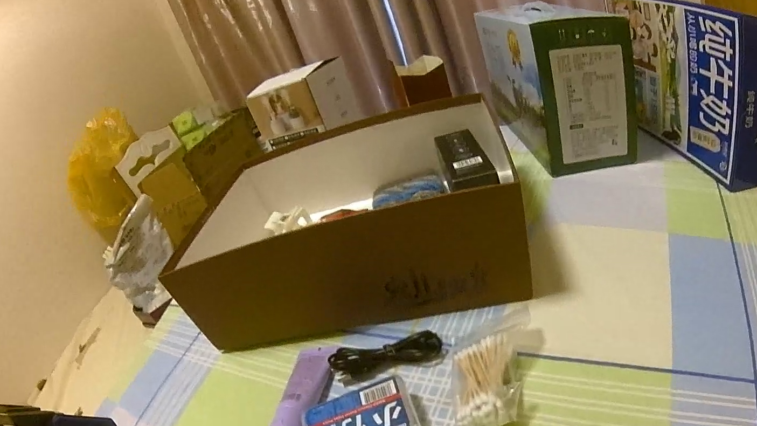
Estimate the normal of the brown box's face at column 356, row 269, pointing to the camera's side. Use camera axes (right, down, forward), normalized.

[-0.09, 0.53, -0.85]

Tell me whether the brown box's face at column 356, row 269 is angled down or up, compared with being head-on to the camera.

Down

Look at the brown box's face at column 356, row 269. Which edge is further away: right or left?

The left edge

